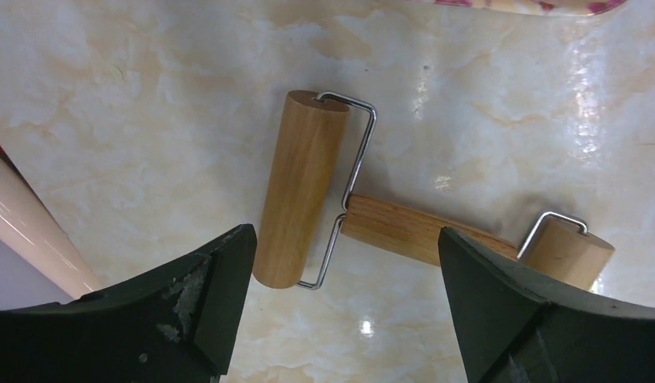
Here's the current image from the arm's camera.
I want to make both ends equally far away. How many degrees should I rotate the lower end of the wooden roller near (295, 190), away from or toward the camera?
turn it 30° toward the camera

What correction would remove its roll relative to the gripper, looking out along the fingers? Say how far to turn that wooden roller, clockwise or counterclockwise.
turn it 16° counterclockwise

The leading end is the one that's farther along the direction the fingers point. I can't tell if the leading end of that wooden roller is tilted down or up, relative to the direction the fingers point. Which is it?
up

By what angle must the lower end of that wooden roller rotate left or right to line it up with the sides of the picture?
turn it 13° right

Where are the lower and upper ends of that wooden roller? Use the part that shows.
(273, 288) and (317, 93)

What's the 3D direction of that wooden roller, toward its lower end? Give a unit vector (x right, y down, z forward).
[-0.24, 0.86, 0.45]

